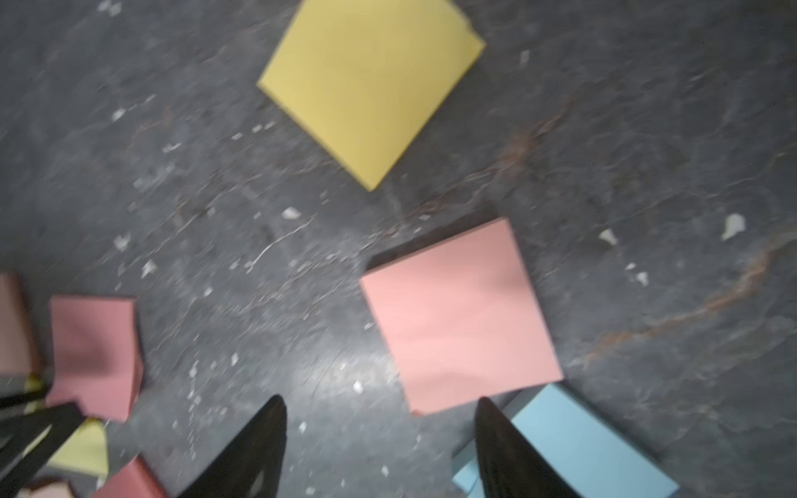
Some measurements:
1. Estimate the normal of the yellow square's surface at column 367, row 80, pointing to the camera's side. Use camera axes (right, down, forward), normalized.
[-0.25, 0.28, -0.93]
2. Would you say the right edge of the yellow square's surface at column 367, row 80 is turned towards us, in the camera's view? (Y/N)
Y
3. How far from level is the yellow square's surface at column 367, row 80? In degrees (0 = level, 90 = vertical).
8 degrees
